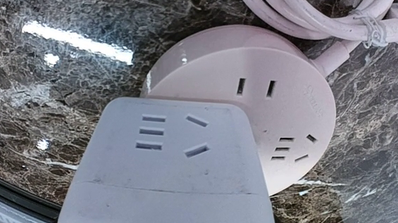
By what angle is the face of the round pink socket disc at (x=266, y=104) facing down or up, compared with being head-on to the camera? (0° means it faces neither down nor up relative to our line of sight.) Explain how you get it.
Normal (right, down, forward): [0.04, 0.58, -0.81]
Result: down by 35°
